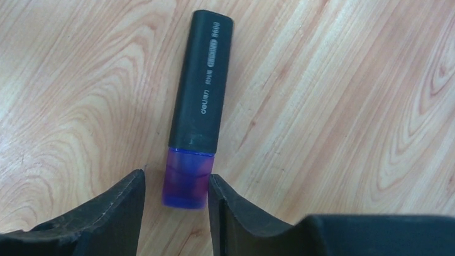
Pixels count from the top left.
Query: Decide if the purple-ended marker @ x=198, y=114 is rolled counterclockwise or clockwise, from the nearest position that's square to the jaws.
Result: clockwise
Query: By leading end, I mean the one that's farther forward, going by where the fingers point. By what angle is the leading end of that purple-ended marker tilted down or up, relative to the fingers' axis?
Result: up by 45°
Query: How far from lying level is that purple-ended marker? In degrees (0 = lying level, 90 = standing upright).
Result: 0°
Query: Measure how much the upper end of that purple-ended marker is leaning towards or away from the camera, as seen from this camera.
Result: away from the camera by 2°
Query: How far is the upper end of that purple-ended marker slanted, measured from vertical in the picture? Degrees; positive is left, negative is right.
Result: -10
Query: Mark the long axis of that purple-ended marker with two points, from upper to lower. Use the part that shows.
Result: x=215, y=12 and x=181, y=208
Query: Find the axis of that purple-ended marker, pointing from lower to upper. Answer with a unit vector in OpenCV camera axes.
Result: x=0.18, y=-0.98, z=0.00
